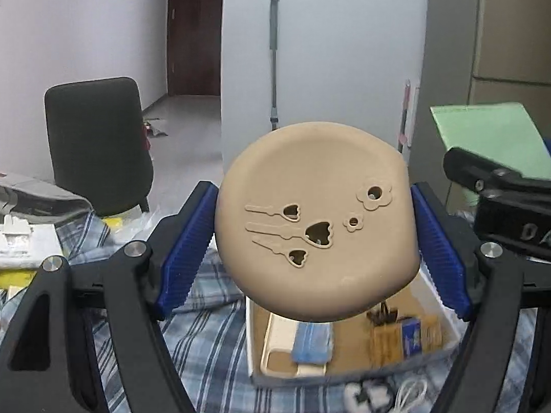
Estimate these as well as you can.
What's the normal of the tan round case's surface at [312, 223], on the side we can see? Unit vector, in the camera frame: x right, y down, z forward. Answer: (-0.09, -0.34, -0.94)
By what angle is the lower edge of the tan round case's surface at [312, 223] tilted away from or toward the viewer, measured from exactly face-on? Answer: Toward by 17°
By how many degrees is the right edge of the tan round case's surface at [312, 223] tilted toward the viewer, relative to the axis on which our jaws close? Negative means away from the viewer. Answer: 0
